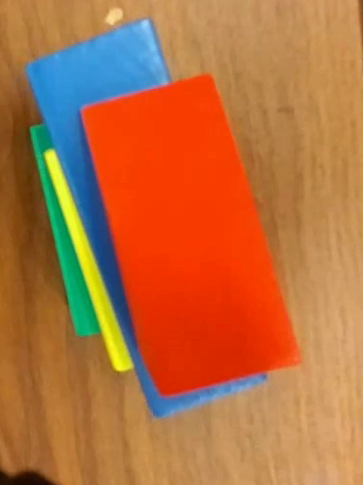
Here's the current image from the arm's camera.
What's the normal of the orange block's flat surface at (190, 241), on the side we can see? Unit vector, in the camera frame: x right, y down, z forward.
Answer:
(0.09, -0.12, -0.99)
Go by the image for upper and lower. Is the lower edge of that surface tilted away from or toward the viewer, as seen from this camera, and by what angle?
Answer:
Toward by 7°
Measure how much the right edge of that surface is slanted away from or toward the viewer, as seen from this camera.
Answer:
Away by 6°
